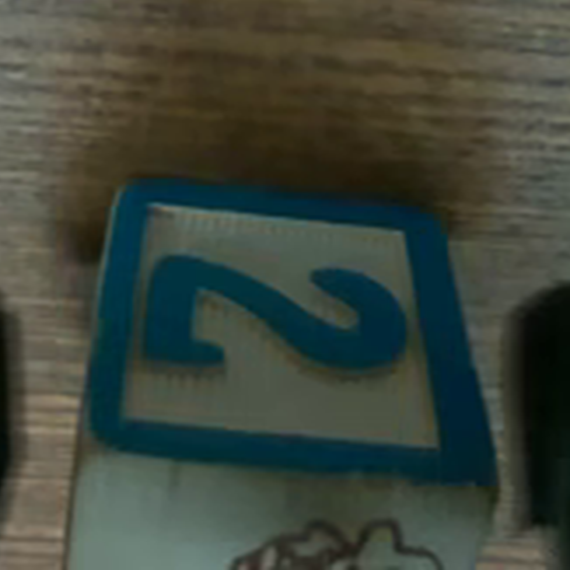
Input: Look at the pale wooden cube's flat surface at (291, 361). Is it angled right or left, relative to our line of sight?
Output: Right
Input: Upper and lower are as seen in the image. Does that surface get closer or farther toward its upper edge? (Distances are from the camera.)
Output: Farther
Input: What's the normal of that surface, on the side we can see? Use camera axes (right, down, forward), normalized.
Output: x=0.12, y=-0.67, z=-0.73
